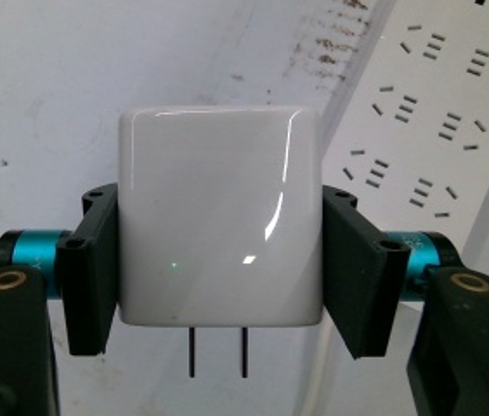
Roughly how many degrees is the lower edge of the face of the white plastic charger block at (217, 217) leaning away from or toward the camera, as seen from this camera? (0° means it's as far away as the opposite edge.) away by 2°
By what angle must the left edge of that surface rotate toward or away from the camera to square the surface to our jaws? turn it toward the camera by 3°
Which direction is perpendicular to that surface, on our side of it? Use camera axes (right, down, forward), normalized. x=0.11, y=0.01, z=-0.99
